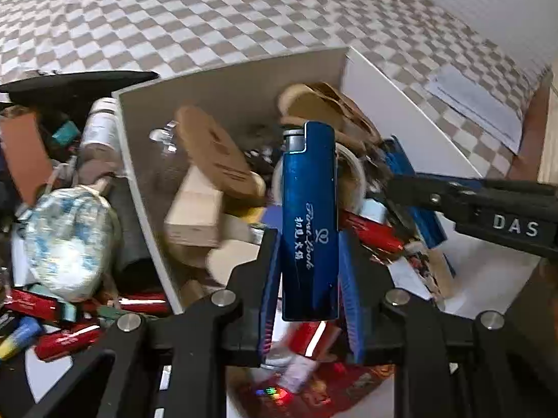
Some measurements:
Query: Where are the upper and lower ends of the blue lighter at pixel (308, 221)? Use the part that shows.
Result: (308, 121) and (309, 321)
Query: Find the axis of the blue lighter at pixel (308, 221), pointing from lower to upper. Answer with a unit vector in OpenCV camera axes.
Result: (0.01, -1.00, 0.05)
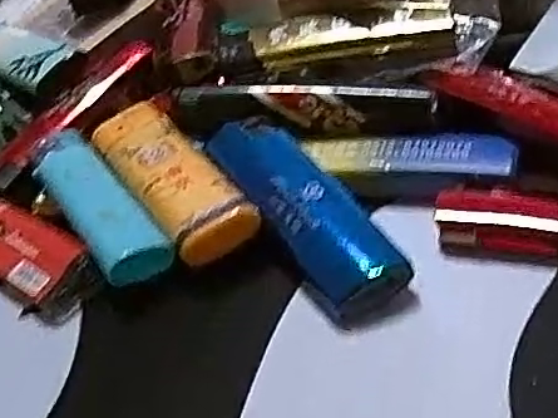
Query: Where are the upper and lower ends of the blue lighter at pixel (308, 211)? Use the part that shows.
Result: (232, 118) and (381, 306)
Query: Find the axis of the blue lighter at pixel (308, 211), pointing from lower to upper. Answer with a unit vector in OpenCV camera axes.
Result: (-0.42, -0.58, 0.70)
